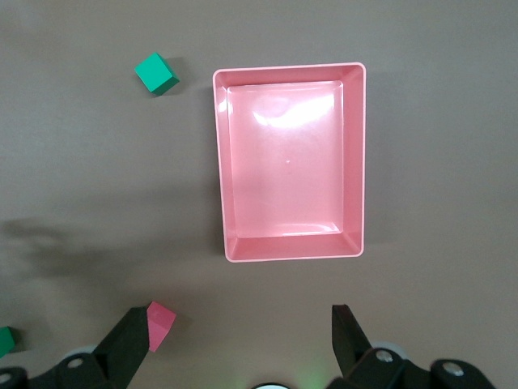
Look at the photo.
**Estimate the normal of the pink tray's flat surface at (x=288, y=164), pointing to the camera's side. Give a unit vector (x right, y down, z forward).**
[-0.02, 0.19, -0.98]

